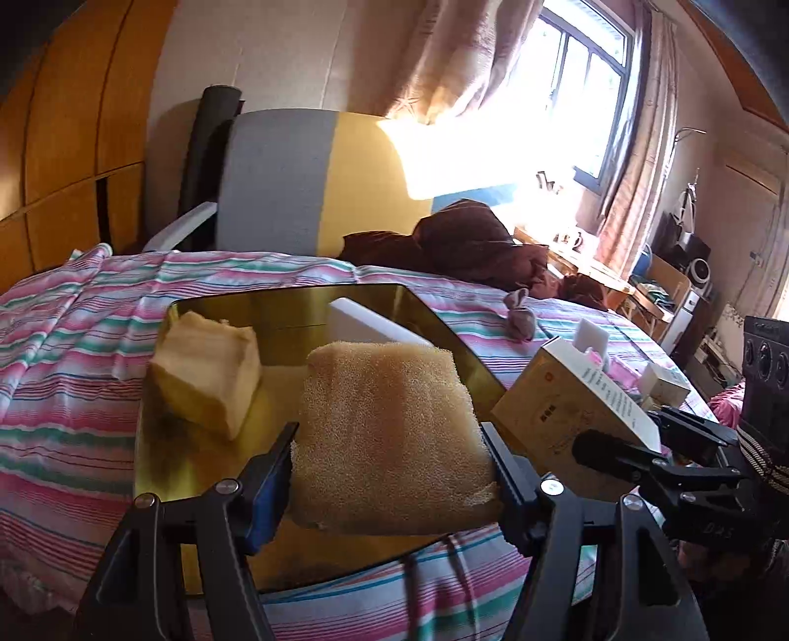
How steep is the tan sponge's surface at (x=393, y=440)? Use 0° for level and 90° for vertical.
15 deg

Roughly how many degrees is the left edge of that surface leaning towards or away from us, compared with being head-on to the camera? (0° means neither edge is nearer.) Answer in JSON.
{"direction": "none", "degrees": 0}

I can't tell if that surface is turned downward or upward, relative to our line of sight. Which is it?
up

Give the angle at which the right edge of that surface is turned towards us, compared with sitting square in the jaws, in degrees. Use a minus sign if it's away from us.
2

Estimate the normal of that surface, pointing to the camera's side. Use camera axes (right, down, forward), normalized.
[0.00, -0.77, -0.64]

